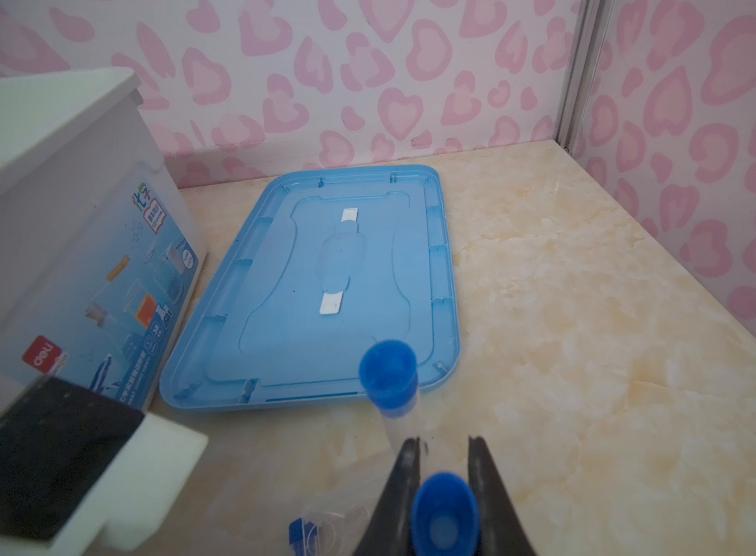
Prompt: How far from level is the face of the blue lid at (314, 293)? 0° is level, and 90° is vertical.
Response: 1°

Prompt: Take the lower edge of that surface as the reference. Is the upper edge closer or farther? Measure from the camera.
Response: farther

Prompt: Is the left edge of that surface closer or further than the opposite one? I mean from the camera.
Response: further

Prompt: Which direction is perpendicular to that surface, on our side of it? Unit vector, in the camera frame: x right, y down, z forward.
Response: (-0.16, -0.69, -0.70)

